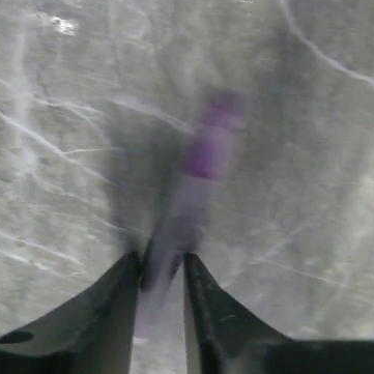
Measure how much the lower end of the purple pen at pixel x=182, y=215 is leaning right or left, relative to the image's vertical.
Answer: Left by 22°.
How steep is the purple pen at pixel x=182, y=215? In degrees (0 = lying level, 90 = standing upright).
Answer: 1°.
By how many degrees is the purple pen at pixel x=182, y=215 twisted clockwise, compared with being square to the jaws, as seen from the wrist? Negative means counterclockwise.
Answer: 18
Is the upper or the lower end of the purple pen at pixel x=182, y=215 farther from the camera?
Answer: Lower.
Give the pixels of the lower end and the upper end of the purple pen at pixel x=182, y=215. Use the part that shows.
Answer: x=133, y=340 and x=232, y=90
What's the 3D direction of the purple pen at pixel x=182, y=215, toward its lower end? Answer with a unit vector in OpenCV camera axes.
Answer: (-0.32, 0.83, 0.45)
